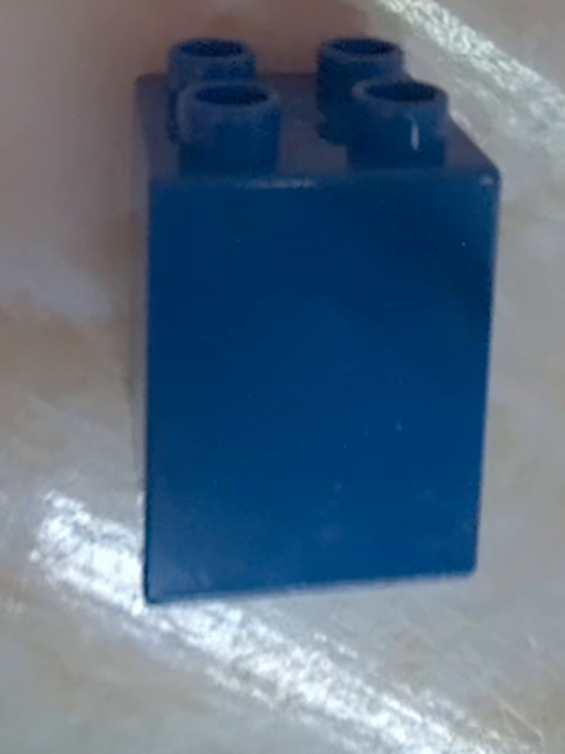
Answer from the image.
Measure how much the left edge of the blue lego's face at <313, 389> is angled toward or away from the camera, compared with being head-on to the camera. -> 12° toward
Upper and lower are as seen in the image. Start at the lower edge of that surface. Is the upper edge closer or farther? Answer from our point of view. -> closer
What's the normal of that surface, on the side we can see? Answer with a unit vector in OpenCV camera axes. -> (0.16, 0.48, -0.86)
